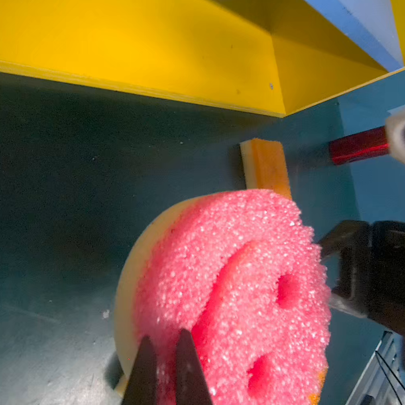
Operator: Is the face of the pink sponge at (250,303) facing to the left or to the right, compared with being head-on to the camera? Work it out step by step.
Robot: Normal (right, down, forward): x=0.65, y=-0.11, z=-0.76
Result: right
